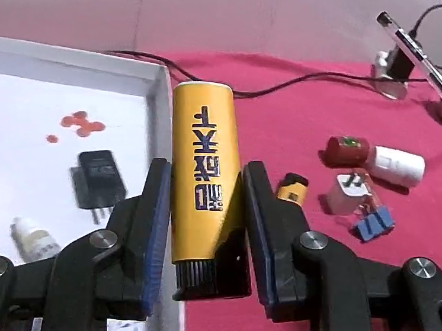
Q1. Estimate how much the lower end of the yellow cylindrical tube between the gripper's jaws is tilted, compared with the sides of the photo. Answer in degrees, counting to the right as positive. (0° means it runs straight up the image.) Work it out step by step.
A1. Ends: lower [210, 298]; upper [203, 81]
Result: 2

